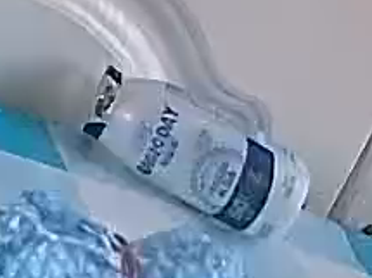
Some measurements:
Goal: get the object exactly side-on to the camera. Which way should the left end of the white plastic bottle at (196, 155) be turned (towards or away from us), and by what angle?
turn it away from us by 4 degrees
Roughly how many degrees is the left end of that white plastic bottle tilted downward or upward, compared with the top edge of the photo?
upward by 29 degrees
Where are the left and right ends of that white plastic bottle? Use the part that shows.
(91, 100) and (299, 213)
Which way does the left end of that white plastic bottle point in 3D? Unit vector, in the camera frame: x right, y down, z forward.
(-0.89, -0.45, -0.06)
